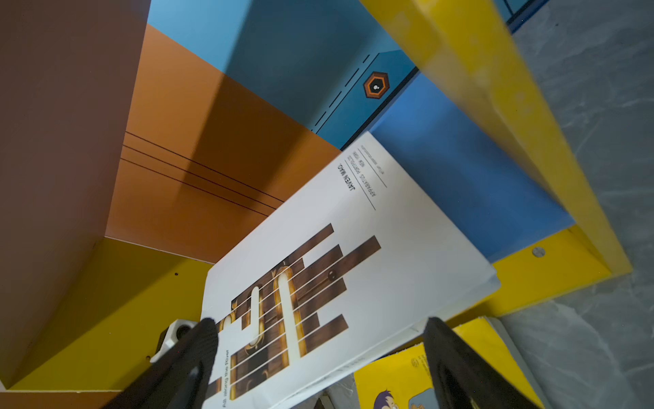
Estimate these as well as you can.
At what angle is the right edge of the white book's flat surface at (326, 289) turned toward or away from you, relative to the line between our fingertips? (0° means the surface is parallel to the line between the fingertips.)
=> toward me by 39°
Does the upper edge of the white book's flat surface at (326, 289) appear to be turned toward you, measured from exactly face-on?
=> no
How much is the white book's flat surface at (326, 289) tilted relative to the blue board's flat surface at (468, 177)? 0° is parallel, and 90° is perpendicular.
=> 15°
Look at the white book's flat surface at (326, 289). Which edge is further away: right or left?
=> the left edge
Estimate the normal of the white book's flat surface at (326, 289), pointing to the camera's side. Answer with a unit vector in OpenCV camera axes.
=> [-0.60, -0.47, -0.65]
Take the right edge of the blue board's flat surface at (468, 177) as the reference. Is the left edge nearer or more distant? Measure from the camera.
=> more distant
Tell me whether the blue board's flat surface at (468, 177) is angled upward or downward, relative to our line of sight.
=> upward
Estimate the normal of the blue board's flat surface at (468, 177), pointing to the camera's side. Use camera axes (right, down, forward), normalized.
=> [-0.79, -0.34, -0.52]
